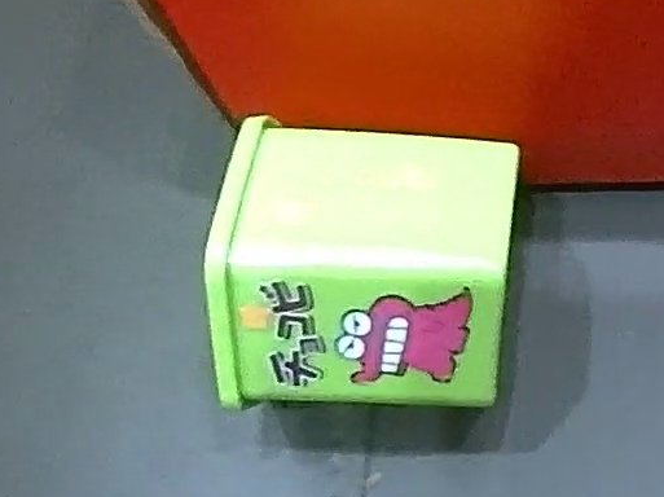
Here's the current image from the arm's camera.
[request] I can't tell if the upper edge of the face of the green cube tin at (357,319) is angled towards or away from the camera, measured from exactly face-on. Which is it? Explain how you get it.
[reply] Normal (right, down, forward): (-0.17, 0.47, -0.87)
Result: towards the camera
